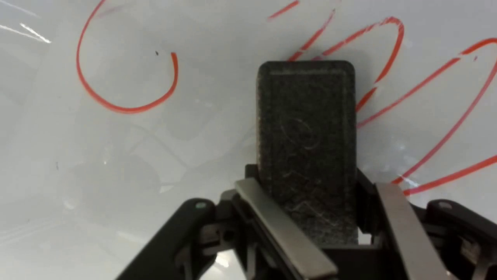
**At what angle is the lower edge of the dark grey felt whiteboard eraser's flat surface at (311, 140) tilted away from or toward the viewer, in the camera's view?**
0°

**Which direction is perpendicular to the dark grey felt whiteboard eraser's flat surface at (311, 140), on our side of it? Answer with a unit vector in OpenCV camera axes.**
[-0.01, 0.00, -1.00]

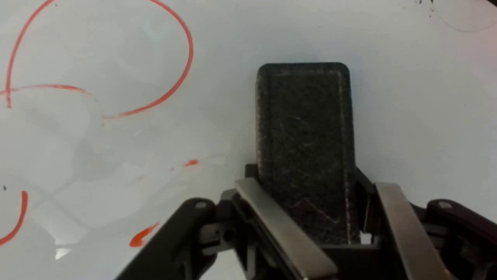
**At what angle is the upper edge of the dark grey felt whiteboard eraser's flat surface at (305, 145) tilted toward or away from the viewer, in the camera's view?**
Away by 7°

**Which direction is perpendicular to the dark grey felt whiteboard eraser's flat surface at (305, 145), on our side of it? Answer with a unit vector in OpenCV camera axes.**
[0.04, -0.14, -0.99]

